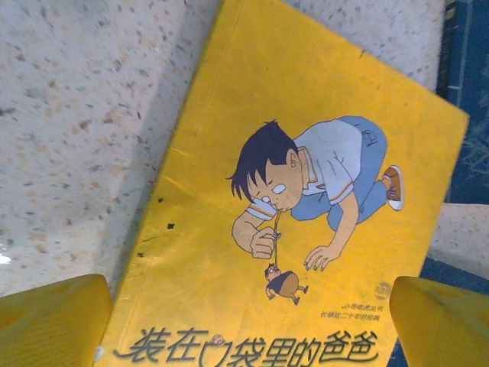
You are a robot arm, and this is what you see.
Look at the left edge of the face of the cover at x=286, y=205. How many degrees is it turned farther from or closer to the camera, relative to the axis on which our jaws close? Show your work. Normal (right, down, forward): x=0.30, y=0.08, z=-0.95
Line between the fingertips: x=1.00, y=0.00, z=-0.02
Result: 19° closer
